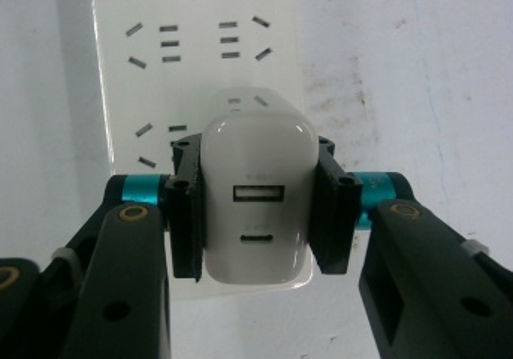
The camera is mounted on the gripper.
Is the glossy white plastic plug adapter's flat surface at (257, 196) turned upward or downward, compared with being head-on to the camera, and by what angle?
Down by 22 deg.

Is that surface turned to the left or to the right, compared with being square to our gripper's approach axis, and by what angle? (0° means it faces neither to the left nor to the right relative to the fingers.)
Left by 2 deg.

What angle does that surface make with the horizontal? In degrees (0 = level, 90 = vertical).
16 deg.

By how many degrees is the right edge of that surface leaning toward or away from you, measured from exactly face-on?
Away by 4 deg.

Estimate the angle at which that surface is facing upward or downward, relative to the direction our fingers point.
Down by 1 deg.

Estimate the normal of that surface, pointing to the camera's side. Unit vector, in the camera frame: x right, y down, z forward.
[0.07, 0.32, -0.95]

